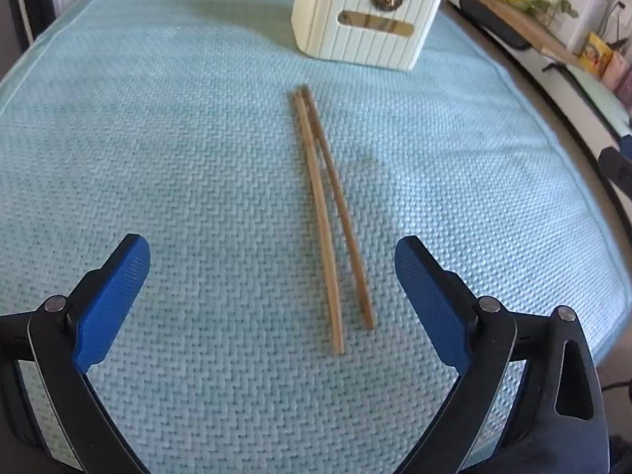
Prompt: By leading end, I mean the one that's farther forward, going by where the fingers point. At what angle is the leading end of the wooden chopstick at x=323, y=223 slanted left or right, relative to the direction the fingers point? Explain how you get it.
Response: Ends: upper x=299, y=91; lower x=341, y=354
Axis, lower to upper (right, down, forward): [-0.13, -0.89, 0.44]
Fingers: [-0.14, -0.52, 0.84]
Result: 3 degrees left

